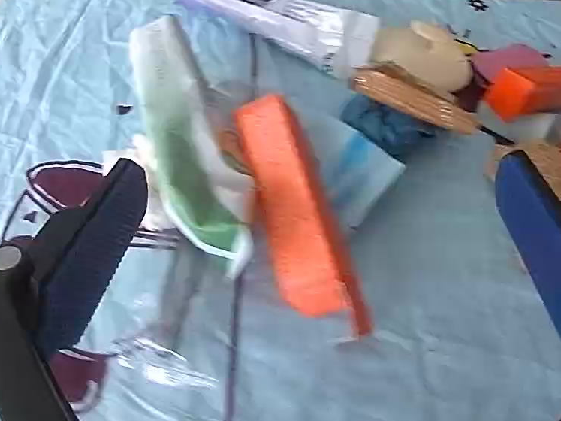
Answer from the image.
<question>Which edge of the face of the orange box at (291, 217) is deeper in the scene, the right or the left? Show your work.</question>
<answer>Normal (right, down, forward): (-0.38, -0.21, -0.90)
Result: The left edge.</answer>
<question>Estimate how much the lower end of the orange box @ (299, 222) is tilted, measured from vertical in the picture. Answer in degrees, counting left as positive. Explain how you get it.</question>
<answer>Ends: lower (349, 342); upper (253, 99)
Result: -21</answer>
